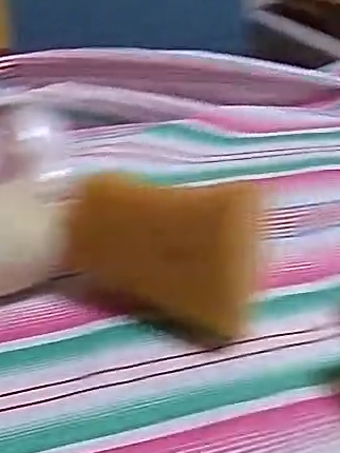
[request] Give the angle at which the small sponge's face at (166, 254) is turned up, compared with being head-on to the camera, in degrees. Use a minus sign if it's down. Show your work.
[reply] Normal (right, down, forward): [-0.40, 0.01, -0.92]
Result: -3
